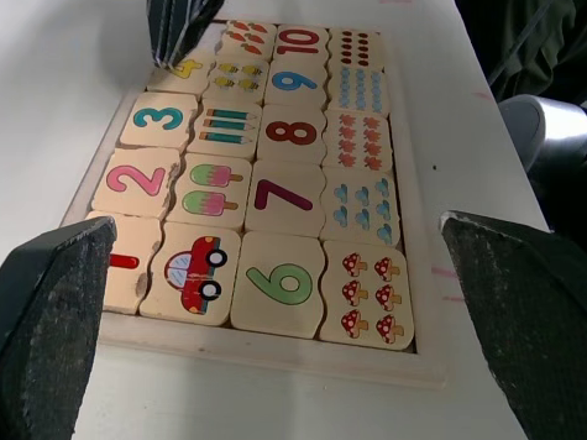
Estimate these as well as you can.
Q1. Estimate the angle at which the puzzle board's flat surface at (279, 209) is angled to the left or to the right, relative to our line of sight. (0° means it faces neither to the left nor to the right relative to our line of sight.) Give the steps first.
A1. Normal (right, down, forward): [0.12, -0.62, -0.78]
Result: 7 degrees to the right

